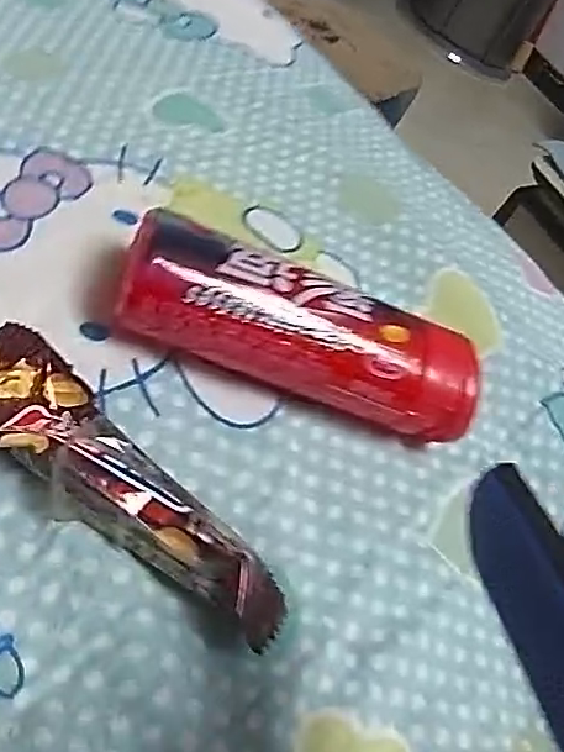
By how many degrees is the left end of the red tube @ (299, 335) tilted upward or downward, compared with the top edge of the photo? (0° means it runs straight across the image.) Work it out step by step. Ends: left (120, 258); right (476, 413)
Result: Upward by 24°.
